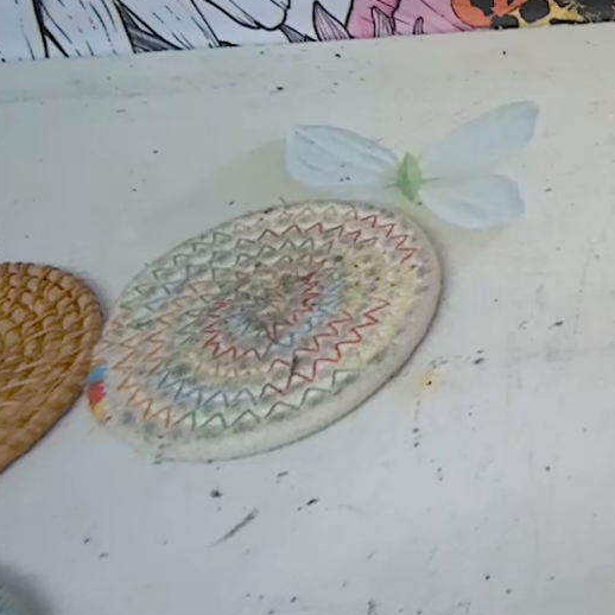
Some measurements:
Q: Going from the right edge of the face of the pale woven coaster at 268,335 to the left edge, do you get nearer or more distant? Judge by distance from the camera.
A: more distant
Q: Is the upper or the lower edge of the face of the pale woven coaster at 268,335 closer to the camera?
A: lower
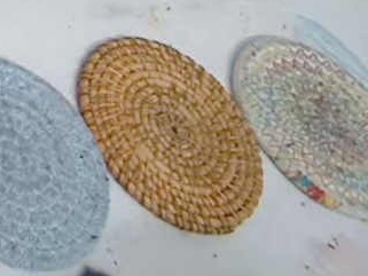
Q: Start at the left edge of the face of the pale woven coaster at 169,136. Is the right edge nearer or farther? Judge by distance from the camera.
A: farther
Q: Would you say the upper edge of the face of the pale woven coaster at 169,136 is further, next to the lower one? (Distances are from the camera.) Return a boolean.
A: true
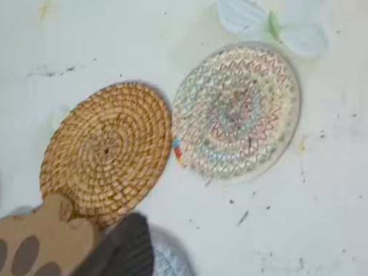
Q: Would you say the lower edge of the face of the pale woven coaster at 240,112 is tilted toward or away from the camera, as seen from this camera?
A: toward
